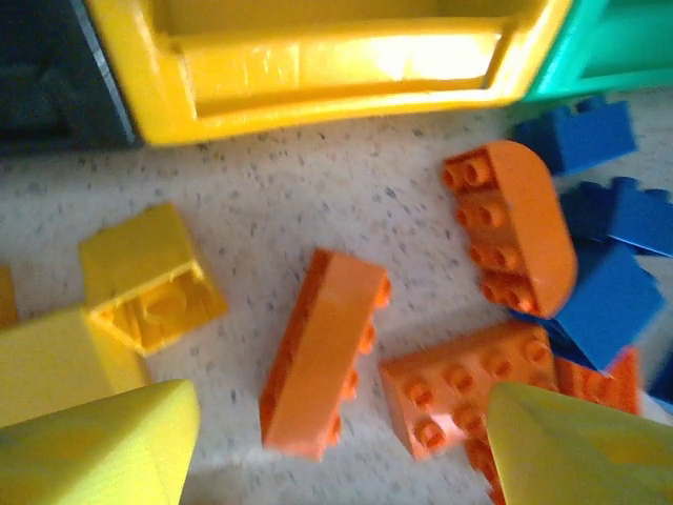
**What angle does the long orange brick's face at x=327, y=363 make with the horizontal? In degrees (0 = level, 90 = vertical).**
2°

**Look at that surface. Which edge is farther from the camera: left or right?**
Right

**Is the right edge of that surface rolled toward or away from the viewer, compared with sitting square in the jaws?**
Away

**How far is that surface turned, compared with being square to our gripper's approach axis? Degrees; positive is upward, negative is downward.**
24

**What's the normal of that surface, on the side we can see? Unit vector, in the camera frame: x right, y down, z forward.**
[0.18, 0.05, -0.98]

